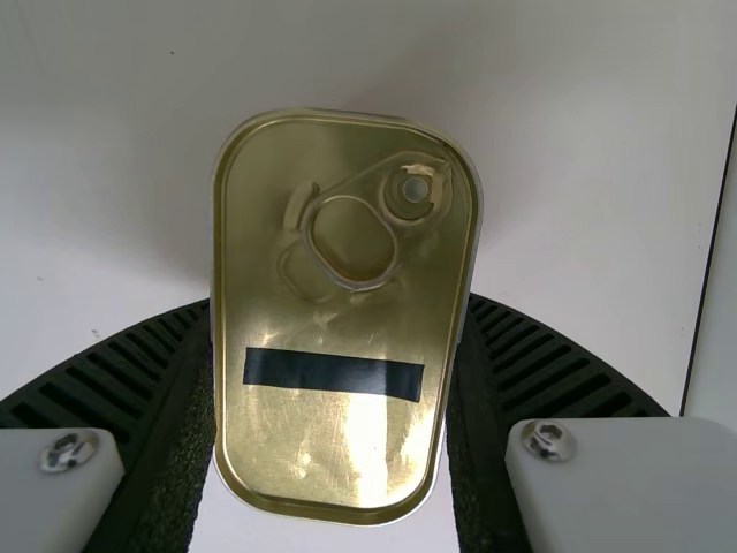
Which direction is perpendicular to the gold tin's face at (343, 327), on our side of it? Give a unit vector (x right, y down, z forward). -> x=-0.02, y=0.20, z=-0.98
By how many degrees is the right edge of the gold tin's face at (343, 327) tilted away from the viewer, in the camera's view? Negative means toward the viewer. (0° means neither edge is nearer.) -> -4
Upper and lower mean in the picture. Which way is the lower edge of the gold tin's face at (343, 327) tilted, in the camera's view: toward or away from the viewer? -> away
